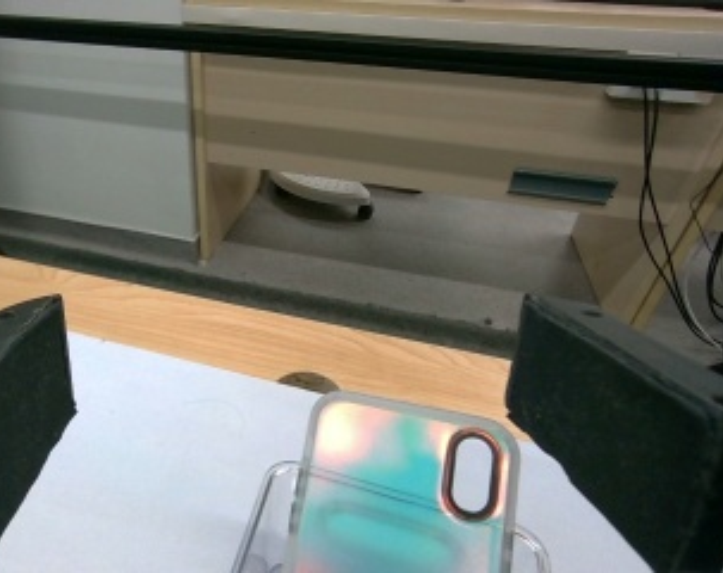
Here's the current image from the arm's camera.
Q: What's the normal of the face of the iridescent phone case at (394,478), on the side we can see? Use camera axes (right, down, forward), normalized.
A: (0.03, -0.18, -0.98)
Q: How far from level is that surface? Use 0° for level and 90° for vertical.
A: 52°
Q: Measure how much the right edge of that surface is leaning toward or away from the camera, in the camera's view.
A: Away by 5°
